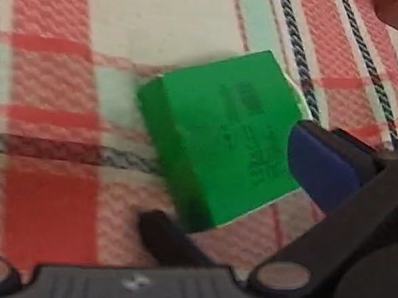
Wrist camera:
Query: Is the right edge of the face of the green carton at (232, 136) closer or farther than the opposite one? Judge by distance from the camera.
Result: Farther.
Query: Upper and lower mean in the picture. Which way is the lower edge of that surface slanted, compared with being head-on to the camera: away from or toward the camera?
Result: Toward.
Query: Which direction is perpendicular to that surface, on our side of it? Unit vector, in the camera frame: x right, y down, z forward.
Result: x=0.47, y=-0.27, z=-0.84
